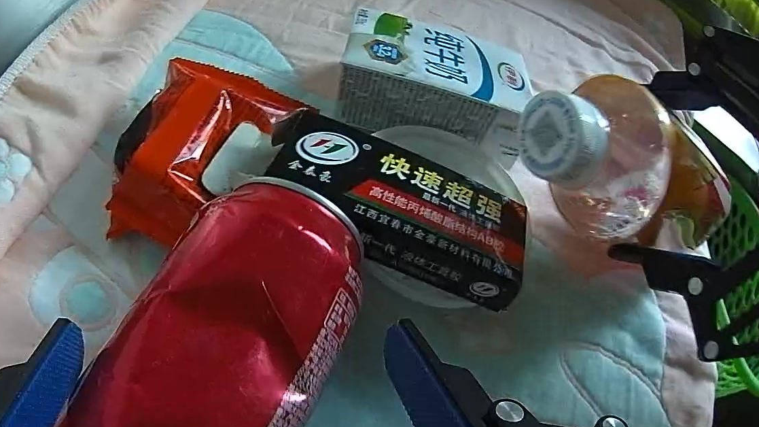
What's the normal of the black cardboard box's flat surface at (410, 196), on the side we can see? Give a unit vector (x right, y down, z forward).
(0.26, -0.59, -0.77)
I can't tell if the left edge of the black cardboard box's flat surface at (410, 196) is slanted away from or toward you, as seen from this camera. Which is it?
toward me
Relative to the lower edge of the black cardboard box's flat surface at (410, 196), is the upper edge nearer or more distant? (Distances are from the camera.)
more distant
